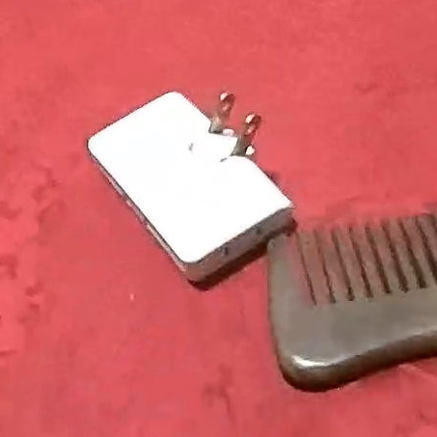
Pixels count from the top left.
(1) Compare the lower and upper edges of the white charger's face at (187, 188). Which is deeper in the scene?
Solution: upper
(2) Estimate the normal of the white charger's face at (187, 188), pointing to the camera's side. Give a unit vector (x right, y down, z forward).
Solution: [-0.06, -0.54, -0.84]
